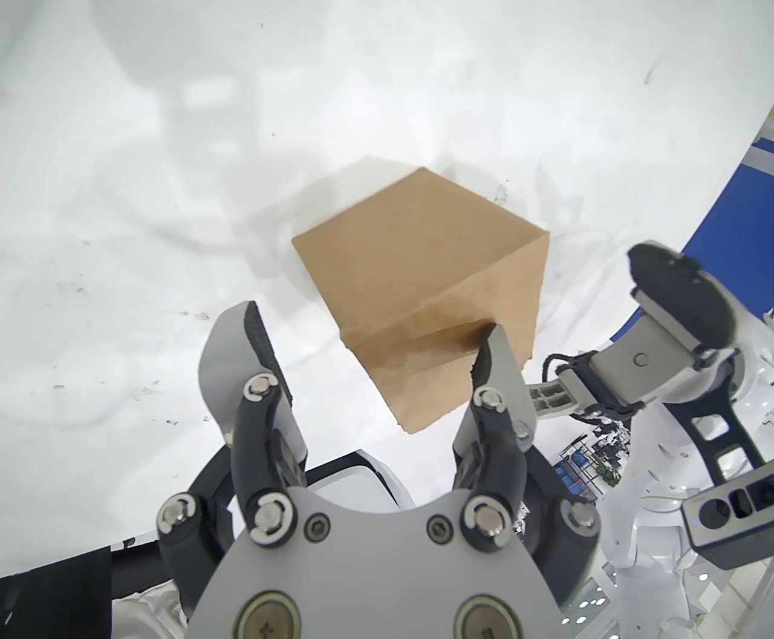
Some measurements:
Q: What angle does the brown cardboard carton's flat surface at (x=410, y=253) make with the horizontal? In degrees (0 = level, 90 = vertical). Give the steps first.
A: Normal (right, down, forward): (-0.24, -0.57, -0.79)
Up: (0.43, 0.62, -0.66)
Result: 86°
